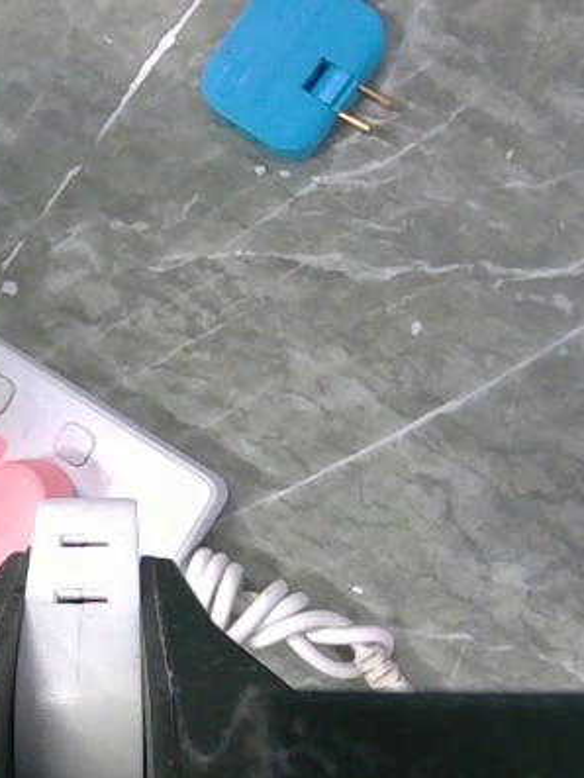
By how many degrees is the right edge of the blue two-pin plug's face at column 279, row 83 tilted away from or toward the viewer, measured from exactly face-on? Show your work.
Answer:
Normal (right, down, forward): (-0.09, -0.08, -0.99)
Result: toward the viewer by 7°
